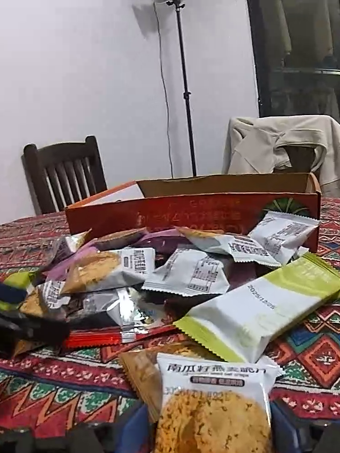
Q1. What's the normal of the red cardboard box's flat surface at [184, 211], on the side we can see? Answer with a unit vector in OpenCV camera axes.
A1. (-0.34, 0.29, -0.90)

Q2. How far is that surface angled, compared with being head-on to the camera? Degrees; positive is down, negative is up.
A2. 15

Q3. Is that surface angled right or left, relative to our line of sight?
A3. Left.

